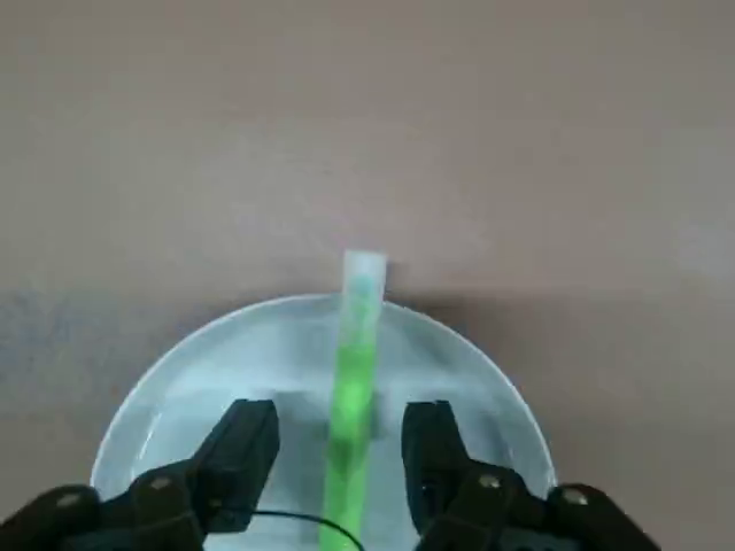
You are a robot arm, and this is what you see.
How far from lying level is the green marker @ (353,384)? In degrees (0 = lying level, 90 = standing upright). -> 3°
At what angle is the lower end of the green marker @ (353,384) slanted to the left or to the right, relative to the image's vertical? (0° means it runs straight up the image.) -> 5° to the left
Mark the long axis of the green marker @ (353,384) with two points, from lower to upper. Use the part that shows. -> (340,535) and (365,252)
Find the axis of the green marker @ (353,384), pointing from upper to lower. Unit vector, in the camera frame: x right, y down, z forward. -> [-0.09, 1.00, 0.04]
